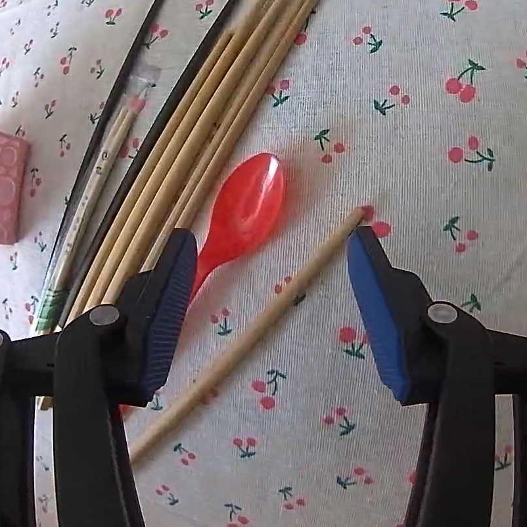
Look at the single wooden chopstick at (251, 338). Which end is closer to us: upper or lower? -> Upper.
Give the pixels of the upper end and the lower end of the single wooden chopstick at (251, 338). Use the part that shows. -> (365, 203) and (127, 460)
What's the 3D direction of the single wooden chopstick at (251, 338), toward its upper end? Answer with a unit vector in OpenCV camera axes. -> x=0.61, y=-0.75, z=-0.26
